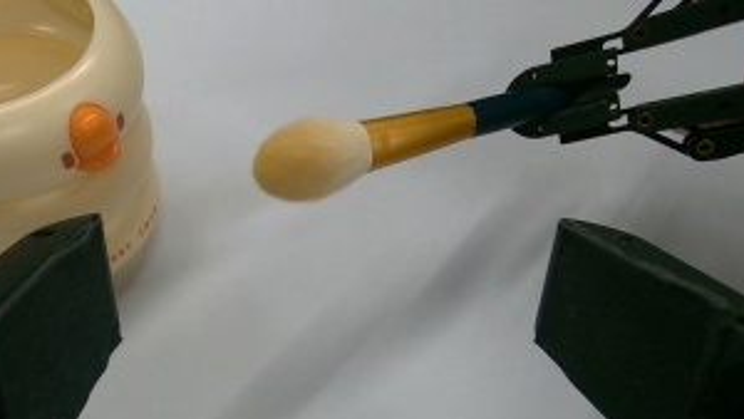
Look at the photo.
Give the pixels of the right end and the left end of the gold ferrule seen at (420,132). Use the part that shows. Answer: (475,118) and (368,147)
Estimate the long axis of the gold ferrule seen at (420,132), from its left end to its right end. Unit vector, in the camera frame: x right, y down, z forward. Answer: x=0.75, y=-0.25, z=0.61
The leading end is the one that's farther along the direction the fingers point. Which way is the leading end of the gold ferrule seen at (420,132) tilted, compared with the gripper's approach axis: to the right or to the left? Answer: To the right.
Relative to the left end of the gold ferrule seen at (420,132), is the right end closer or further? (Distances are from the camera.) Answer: Further.
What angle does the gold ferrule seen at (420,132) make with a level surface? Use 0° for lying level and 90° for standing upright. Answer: 7 degrees.
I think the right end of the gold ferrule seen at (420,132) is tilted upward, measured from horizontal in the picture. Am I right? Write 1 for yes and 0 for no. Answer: 1
